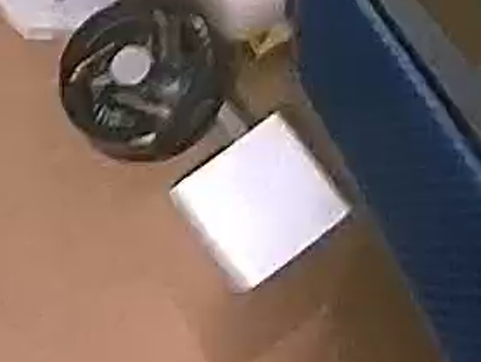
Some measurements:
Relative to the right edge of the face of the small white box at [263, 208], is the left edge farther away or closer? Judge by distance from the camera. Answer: Closer.
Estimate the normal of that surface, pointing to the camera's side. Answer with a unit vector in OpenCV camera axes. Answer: [0.15, -0.12, -0.98]
